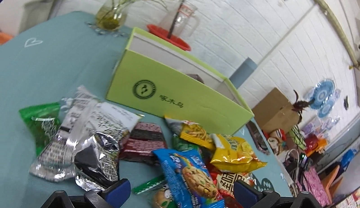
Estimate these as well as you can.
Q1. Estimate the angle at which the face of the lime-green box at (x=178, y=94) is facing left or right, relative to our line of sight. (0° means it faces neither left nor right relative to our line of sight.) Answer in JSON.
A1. {"direction": "right", "degrees": 12}

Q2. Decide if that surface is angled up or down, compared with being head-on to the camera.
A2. down

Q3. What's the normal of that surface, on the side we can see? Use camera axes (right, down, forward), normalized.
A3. [0.17, 0.62, -0.77]

